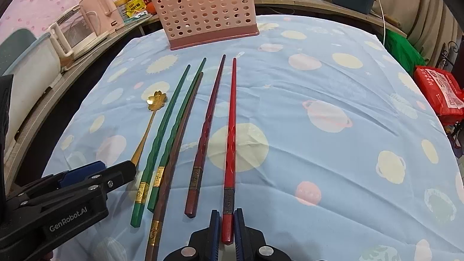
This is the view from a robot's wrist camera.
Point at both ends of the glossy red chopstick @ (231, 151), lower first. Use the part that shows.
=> (226, 244) and (234, 58)
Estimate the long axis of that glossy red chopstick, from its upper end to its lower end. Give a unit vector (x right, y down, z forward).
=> [-0.03, 0.75, -0.66]
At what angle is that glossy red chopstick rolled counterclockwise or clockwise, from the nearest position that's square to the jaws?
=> 4 degrees CW
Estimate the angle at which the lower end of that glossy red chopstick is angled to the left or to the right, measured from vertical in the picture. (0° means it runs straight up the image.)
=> 2 degrees left
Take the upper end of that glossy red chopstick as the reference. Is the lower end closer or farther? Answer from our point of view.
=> Closer
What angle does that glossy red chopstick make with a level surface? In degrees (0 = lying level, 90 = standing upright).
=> 0 degrees
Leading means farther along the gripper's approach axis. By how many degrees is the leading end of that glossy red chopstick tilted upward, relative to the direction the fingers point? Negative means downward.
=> 46
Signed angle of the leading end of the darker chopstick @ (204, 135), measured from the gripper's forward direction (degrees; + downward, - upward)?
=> -46
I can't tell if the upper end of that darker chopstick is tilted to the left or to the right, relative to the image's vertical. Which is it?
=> Right
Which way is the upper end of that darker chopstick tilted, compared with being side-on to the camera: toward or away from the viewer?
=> Away
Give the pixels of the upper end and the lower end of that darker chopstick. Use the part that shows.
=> (224, 54) and (189, 217)
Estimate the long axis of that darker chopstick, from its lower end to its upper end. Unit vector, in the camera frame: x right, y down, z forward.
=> [0.08, -0.75, 0.66]
